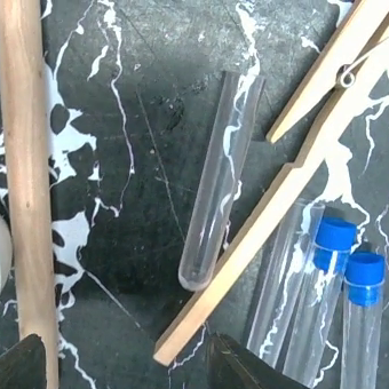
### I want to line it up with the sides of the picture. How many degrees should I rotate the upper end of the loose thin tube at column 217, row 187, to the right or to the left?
turn it to the left by 14°

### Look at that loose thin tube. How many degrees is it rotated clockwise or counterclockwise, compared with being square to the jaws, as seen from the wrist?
clockwise by 13°

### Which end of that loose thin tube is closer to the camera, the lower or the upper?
the upper end

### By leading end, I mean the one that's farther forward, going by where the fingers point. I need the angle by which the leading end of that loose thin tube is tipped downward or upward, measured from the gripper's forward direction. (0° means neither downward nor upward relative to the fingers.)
upward by 62°

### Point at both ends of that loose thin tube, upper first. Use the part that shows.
column 246, row 73 and column 190, row 291

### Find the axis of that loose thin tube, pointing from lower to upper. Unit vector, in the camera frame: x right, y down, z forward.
[0.23, -0.96, -0.18]

